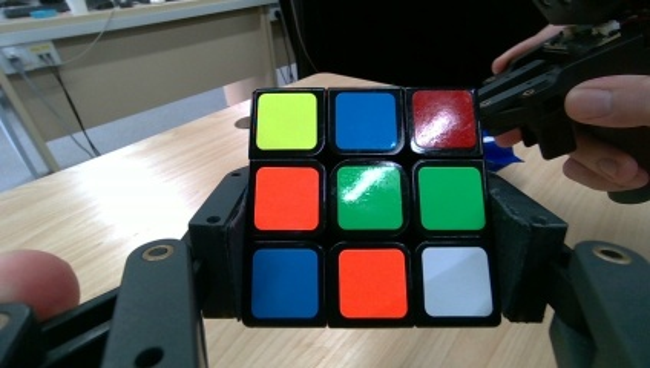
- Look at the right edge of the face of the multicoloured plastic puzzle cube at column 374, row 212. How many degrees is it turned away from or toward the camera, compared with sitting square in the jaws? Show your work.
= Normal (right, down, forward): [-0.02, -0.18, -0.98]
Line between the fingertips: [1.00, 0.00, 0.00]
Result: toward by 1 deg
